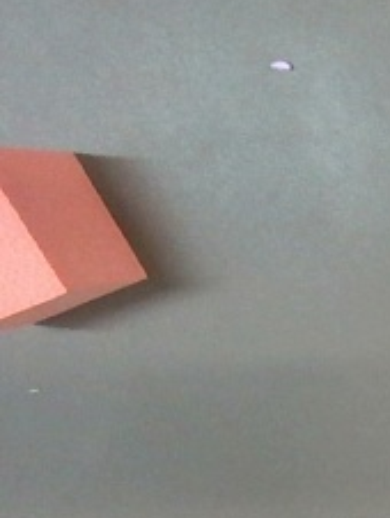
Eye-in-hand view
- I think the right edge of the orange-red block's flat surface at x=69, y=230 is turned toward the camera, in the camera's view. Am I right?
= No.
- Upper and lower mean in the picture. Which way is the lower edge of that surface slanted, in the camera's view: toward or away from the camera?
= Toward.
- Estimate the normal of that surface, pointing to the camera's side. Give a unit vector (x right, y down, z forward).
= (0.82, -0.39, -0.41)
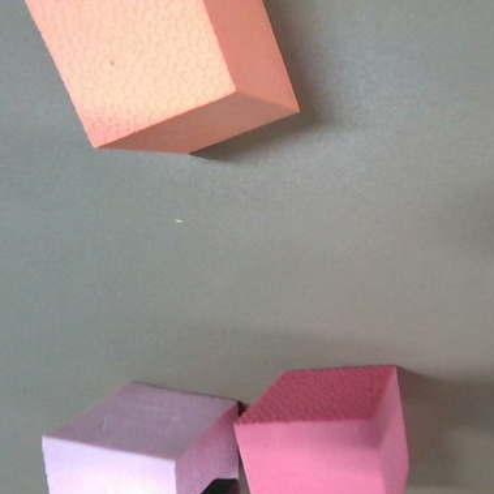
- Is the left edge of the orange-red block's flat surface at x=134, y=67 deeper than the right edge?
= Yes.
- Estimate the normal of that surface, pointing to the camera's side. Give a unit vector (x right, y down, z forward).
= (-0.42, 0.19, -0.89)
